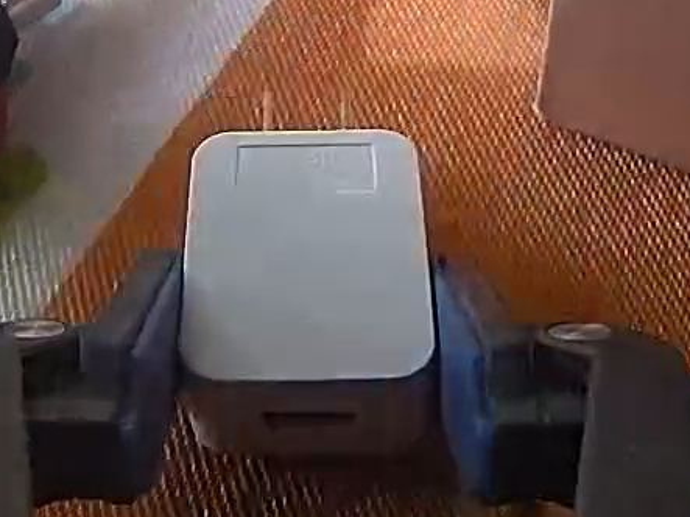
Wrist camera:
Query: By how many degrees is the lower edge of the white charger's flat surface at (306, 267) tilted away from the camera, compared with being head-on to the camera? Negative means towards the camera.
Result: -33
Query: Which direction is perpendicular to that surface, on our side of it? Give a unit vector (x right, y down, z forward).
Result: (0.01, -0.55, -0.83)
